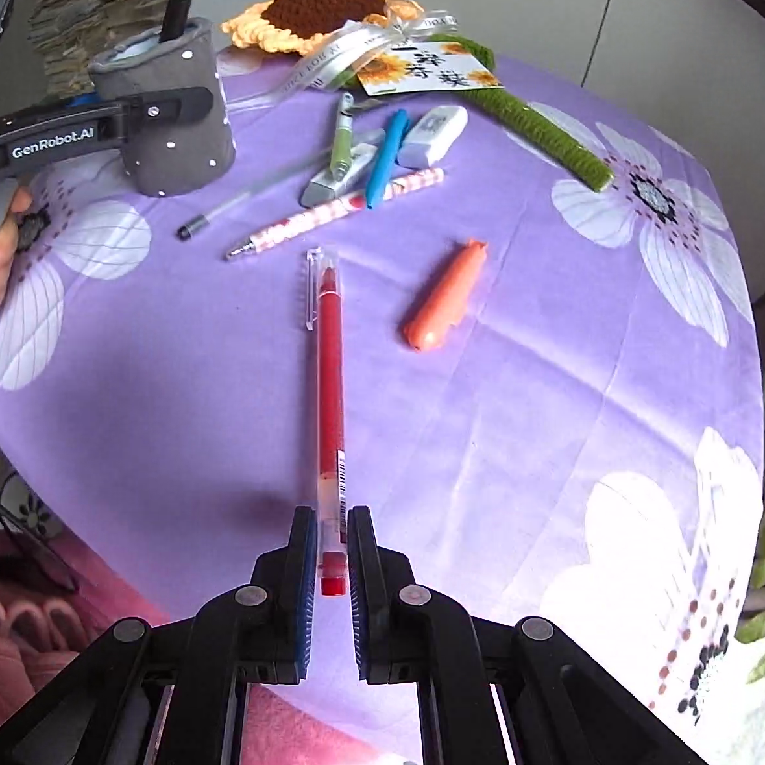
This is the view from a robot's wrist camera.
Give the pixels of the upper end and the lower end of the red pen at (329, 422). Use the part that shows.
(325, 249) and (334, 596)
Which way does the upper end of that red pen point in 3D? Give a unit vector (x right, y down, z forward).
[-0.08, -0.87, 0.48]
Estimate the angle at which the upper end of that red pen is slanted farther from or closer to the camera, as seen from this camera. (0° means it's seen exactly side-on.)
Farther by 29°
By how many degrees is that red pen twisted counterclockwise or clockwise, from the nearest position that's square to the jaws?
CCW by 2°
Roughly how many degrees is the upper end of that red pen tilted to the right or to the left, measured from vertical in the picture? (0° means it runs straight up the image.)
Left by 2°
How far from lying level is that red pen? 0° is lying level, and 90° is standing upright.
4°
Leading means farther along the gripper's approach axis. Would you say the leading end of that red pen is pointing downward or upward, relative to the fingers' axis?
Up
